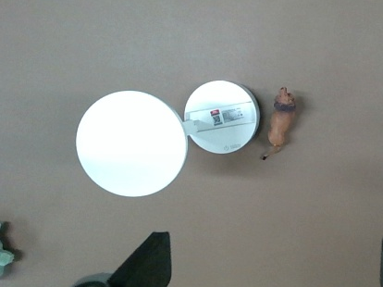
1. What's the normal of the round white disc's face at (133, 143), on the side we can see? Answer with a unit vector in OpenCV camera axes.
(-0.18, 0.18, -0.97)
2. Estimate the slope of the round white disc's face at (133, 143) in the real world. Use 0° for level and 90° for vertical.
8°.
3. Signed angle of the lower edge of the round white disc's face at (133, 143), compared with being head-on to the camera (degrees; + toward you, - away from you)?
-11
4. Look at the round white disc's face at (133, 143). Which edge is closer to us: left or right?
Right.
